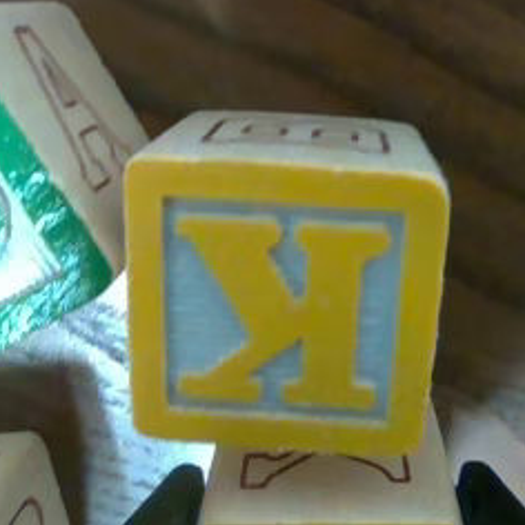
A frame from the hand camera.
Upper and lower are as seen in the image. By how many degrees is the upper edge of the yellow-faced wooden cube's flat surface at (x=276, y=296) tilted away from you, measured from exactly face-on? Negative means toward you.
-22

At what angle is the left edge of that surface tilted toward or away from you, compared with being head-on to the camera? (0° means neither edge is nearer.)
Away from me by 5°.

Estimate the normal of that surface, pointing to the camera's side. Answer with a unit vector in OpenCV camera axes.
x=-0.10, y=0.33, z=-0.94

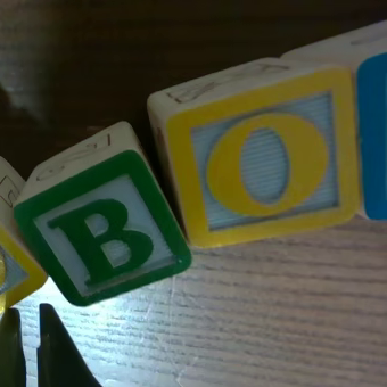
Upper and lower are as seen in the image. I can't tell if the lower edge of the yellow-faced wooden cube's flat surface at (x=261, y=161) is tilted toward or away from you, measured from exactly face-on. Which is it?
Away from me.

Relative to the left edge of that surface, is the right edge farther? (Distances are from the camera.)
Yes.

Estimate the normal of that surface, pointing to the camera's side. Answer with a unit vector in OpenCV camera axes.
x=0.20, y=0.33, z=-0.92

